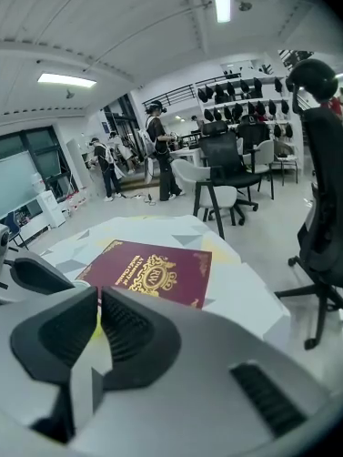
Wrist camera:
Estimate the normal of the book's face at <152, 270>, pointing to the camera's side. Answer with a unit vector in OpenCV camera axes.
x=-0.11, y=-0.84, z=-0.53
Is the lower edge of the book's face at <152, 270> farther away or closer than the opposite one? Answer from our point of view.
closer
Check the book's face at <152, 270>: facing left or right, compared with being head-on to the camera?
left
